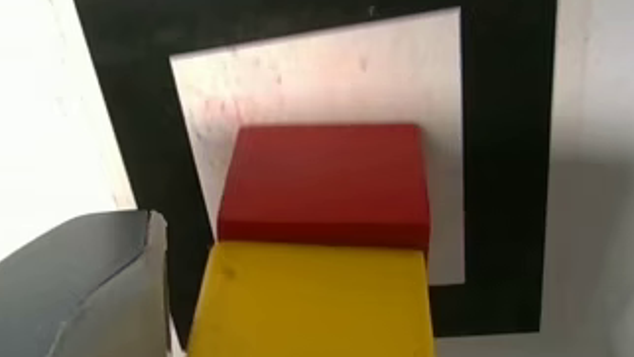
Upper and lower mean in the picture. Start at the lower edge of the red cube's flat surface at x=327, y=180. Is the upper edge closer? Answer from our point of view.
No

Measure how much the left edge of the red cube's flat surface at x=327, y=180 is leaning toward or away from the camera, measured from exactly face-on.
0 degrees

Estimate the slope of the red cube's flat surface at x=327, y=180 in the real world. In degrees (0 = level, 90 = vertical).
88 degrees

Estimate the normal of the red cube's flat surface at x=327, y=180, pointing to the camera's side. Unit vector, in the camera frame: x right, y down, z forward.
(-0.01, -0.85, -0.53)

